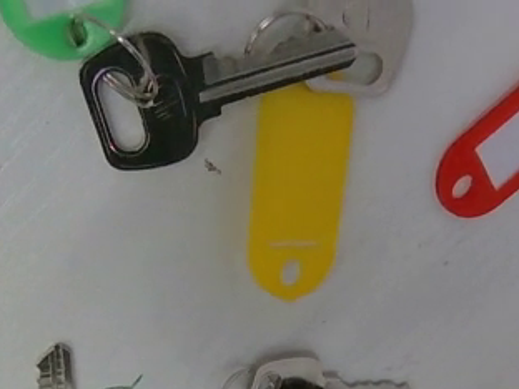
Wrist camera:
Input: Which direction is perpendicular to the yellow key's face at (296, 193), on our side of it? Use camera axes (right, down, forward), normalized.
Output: [0.39, 0.13, -0.91]
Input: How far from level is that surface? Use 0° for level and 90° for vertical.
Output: 11 degrees.
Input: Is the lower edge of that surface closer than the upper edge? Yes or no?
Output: No.
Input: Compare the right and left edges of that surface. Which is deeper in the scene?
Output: The right edge.
